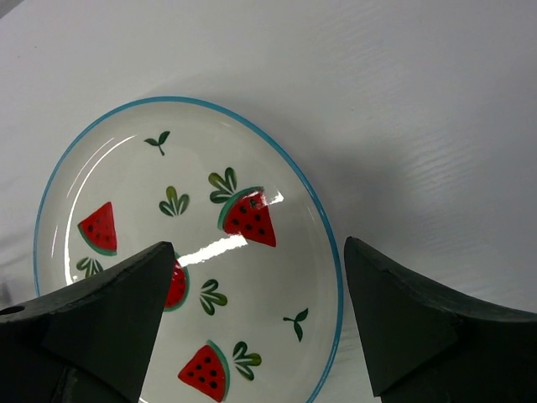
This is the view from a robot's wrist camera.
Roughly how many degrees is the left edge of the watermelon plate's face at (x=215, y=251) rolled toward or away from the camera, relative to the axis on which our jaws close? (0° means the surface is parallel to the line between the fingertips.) away by 18°
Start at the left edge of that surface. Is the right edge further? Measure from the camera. no
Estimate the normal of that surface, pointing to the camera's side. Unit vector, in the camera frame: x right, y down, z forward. x=-0.33, y=0.07, z=-0.94
